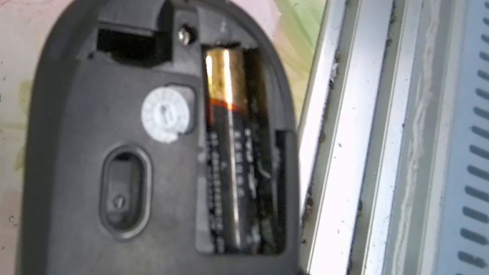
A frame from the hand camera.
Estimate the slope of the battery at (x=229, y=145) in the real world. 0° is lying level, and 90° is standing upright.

6°.

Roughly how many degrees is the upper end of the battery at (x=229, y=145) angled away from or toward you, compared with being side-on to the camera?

Away from me by 8°.

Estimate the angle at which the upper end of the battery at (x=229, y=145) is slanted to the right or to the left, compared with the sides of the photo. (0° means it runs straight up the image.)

To the left by 3°.

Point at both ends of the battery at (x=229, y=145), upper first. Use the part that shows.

(x=223, y=46) and (x=235, y=252)

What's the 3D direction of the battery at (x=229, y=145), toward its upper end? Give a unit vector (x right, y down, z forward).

(-0.05, -0.99, 0.15)

